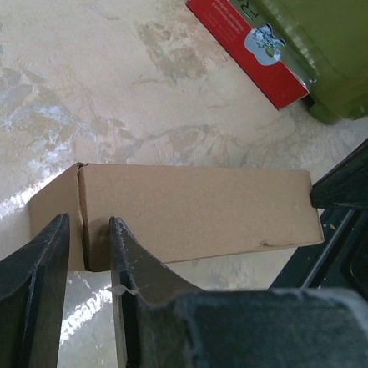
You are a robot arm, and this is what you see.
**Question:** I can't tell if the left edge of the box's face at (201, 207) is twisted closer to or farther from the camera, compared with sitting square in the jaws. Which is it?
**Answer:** Closer to the camera

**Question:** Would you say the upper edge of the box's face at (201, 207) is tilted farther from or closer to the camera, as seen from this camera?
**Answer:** Farther from the camera

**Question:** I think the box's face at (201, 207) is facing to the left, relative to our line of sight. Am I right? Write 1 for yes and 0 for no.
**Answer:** 0

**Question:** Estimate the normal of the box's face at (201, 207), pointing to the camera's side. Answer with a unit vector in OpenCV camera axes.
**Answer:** x=0.63, y=-0.25, z=-0.74

